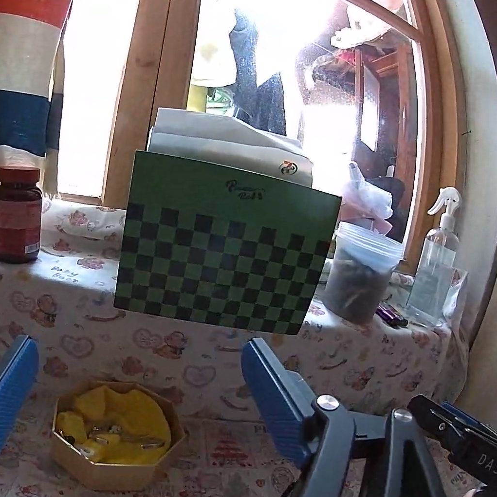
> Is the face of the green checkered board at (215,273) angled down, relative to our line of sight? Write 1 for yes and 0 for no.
1
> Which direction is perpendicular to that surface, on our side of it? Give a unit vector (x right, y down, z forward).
[0.23, 0.30, -0.92]
